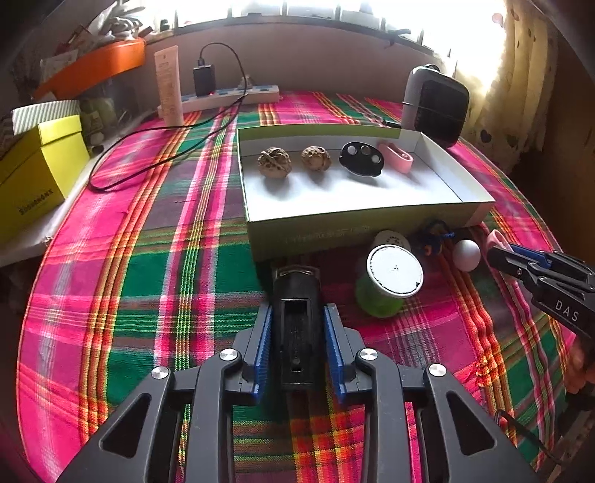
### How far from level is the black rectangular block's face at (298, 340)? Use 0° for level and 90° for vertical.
9 deg.

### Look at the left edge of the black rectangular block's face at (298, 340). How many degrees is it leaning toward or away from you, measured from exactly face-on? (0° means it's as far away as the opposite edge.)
2 deg away from me.

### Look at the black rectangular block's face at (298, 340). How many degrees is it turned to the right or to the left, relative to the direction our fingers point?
4 deg to the left.

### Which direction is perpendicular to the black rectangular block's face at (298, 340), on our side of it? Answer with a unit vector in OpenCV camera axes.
[-0.03, -0.54, -0.84]

